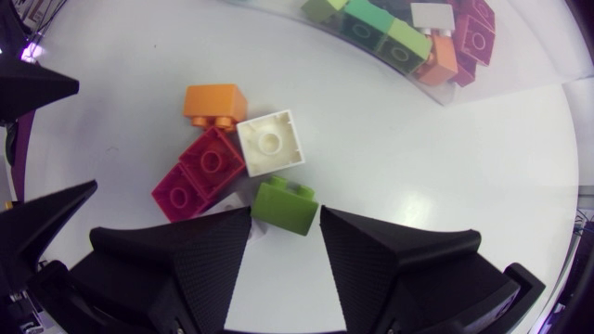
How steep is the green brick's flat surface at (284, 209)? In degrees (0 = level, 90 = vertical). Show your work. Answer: Normal (right, down, forward): x=-0.04, y=0.04, z=-1.00
Up: x=0.00, y=-0.02, z=-1.00
Result: 4°.
